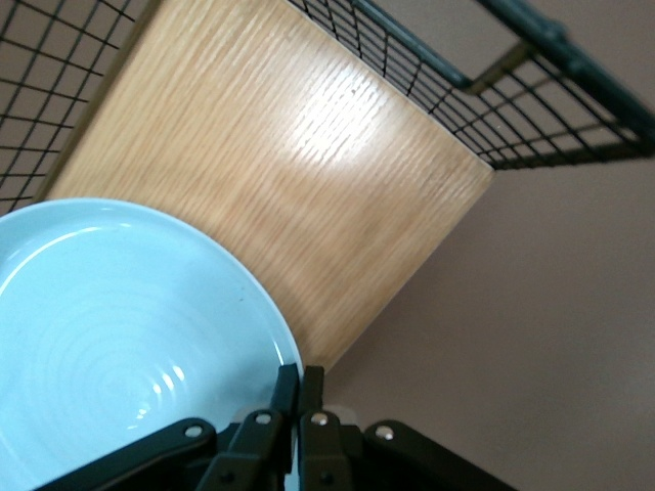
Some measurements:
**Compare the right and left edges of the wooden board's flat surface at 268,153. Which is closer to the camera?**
Right.

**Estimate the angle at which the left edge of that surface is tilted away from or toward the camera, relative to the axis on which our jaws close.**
4 degrees away.

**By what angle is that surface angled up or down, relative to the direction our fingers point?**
3 degrees down.

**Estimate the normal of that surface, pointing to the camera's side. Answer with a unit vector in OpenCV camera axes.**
x=-0.07, y=0.17, z=-0.98

